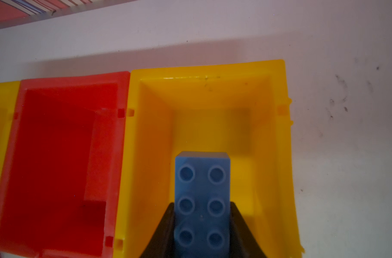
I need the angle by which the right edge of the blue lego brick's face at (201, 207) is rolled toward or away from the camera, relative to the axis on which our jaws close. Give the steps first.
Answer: Normal (right, down, forward): x=-0.09, y=-0.08, z=-0.99
Line between the fingertips: x=1.00, y=0.00, z=-0.01
Result: 4 degrees toward
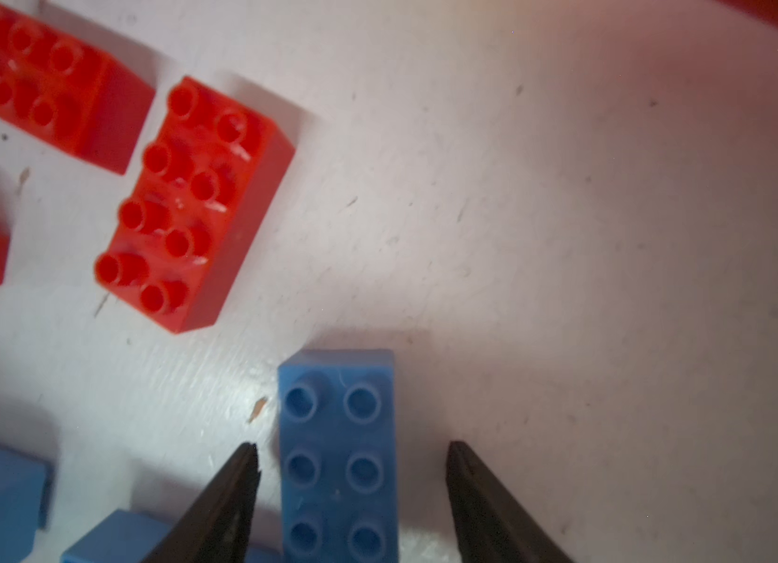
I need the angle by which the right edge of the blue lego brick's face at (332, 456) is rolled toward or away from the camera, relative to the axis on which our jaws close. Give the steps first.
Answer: Normal (right, down, forward): x=-0.04, y=-0.02, z=-1.00
Line between the fingertips: x=0.99, y=0.00, z=0.13
Result: 10 degrees toward
